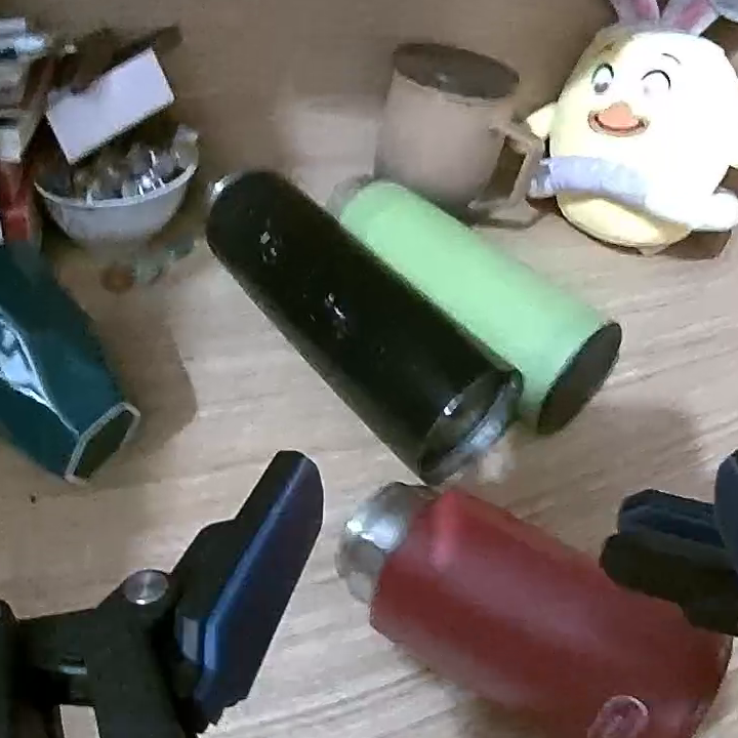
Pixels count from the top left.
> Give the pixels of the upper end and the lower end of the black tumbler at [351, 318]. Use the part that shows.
[226, 177] and [483, 454]
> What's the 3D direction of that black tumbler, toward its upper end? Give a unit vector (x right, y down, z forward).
[-0.58, -0.63, 0.52]
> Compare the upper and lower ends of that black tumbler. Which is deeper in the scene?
upper
